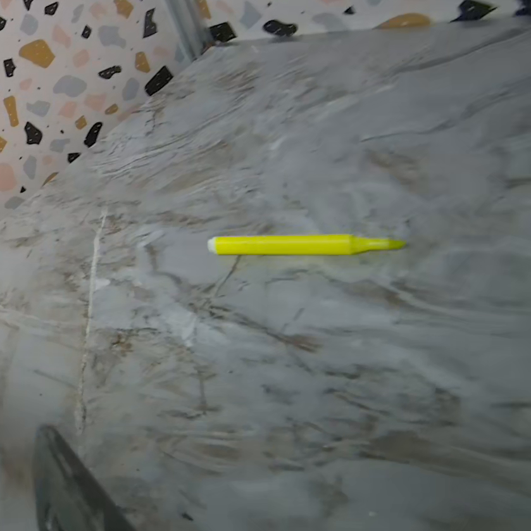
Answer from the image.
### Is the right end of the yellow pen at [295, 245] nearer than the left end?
Yes

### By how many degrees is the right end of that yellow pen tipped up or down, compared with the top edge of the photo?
1 deg up

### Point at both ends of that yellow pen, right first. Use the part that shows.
[404, 244] and [207, 246]

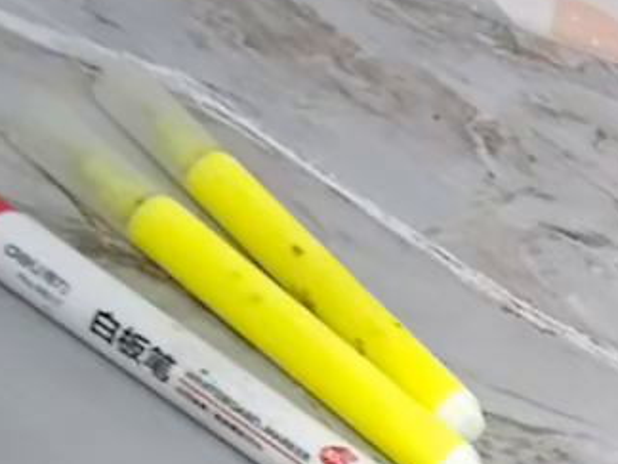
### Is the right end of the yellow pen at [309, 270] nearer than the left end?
Yes

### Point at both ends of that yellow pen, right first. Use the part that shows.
[478, 433] and [102, 72]

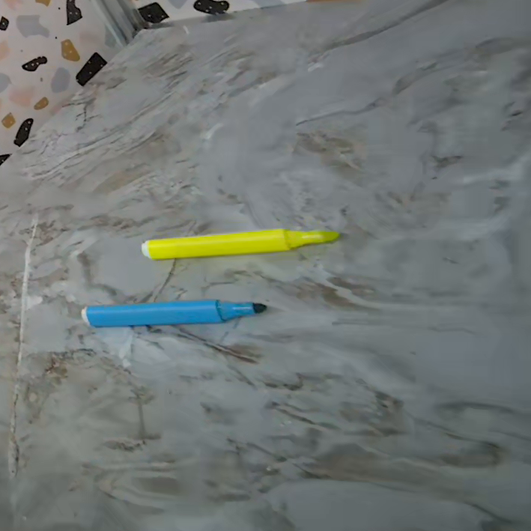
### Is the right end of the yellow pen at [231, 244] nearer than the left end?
Yes

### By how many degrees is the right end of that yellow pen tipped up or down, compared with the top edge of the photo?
4 deg up

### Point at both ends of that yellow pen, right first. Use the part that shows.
[339, 235] and [142, 251]

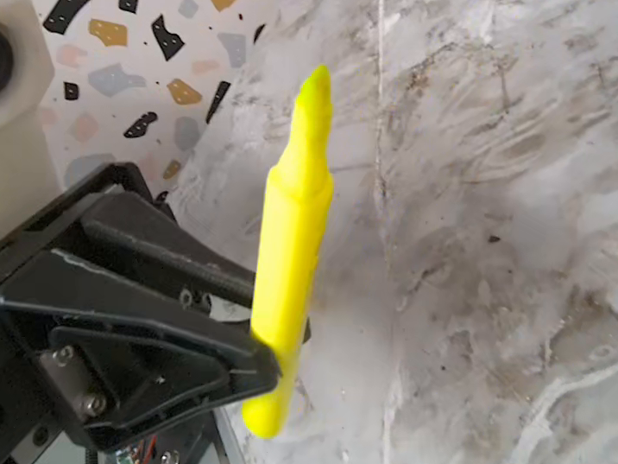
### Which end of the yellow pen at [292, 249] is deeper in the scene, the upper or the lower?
Lower

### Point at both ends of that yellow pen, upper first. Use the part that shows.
[311, 64] and [272, 438]

